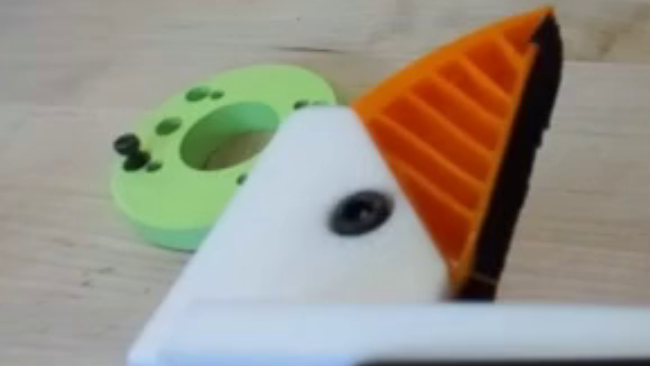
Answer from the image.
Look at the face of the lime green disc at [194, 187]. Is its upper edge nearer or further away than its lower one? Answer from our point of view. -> Further away
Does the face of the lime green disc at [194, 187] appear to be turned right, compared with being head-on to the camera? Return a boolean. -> False
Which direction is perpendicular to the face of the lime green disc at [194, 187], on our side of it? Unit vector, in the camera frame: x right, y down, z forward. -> [-0.32, -0.61, -0.73]
